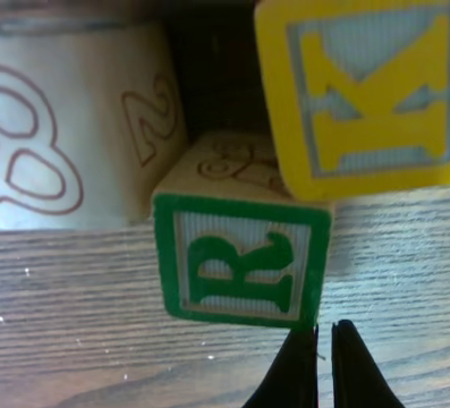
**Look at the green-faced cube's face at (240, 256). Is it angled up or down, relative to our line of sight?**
down

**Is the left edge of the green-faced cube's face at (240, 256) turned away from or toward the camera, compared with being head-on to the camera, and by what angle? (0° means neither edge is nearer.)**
away by 13 degrees

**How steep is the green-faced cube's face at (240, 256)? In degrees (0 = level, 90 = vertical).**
2 degrees

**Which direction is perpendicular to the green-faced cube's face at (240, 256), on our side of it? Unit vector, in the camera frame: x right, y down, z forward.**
(-0.23, 0.47, -0.85)

